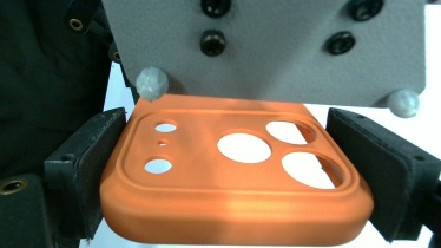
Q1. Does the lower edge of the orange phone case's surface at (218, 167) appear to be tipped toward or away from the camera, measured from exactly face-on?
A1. toward

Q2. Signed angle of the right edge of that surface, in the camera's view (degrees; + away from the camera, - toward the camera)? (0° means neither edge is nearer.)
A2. 6

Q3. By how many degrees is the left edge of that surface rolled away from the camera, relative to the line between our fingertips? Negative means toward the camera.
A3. -2

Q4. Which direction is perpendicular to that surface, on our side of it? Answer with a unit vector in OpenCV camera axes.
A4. (0.08, -0.77, -0.63)

